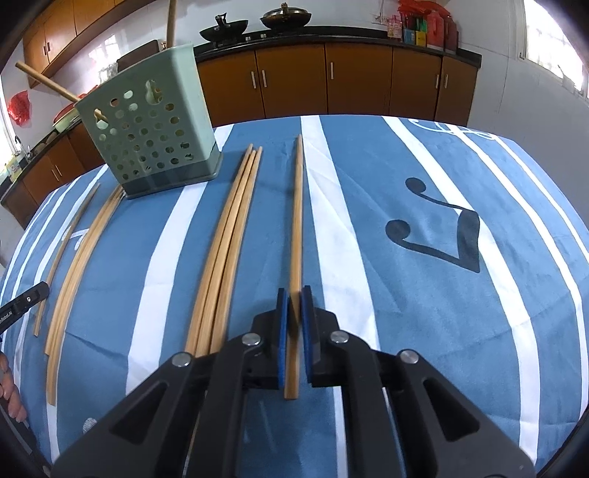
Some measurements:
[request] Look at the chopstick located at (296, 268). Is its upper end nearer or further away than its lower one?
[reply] further away
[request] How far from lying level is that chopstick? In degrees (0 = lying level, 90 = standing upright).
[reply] 0°
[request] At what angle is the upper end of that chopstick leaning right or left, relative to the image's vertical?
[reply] right by 2°
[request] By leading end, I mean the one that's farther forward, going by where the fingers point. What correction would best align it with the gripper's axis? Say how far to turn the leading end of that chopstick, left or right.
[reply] turn it left by 2°
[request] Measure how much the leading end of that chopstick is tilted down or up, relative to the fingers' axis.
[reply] up by 36°
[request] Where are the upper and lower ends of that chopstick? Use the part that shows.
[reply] (299, 135) and (291, 399)
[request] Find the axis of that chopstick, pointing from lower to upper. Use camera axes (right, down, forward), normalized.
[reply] [0.03, -0.77, 0.63]
